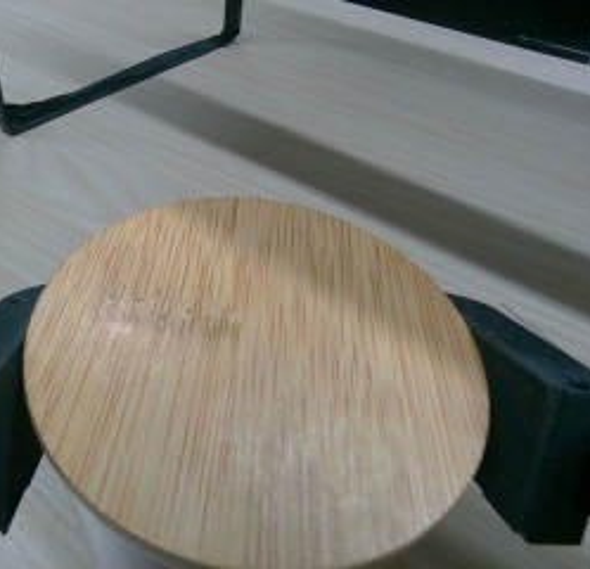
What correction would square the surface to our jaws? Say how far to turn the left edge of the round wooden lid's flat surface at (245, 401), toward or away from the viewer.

Turn it 2 degrees away from the viewer.

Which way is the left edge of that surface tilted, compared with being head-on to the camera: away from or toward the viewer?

Toward the viewer.

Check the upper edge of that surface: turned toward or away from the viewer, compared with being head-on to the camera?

Away from the viewer.

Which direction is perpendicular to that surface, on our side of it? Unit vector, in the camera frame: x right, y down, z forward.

x=0.18, y=-0.70, z=-0.69

